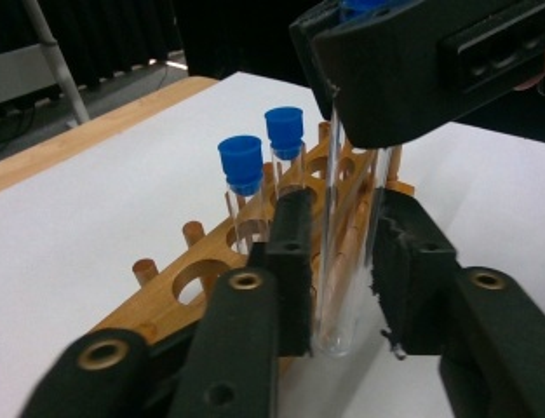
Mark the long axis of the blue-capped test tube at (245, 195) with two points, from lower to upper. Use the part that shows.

(254, 252) and (237, 136)

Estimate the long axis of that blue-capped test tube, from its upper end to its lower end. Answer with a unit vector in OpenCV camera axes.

(0.07, 0.77, 0.64)

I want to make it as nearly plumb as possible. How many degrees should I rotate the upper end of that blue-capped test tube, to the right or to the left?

0°.

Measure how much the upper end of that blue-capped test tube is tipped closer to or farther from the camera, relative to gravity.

Farther from the camera by 1°.

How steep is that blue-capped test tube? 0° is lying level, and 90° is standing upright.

89°.

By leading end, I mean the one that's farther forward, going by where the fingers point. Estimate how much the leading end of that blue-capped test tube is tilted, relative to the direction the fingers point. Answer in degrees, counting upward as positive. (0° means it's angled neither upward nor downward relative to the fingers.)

-69

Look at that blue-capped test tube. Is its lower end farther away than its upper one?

Yes.

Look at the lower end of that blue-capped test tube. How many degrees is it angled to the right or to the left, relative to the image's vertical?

To the right by 8°.

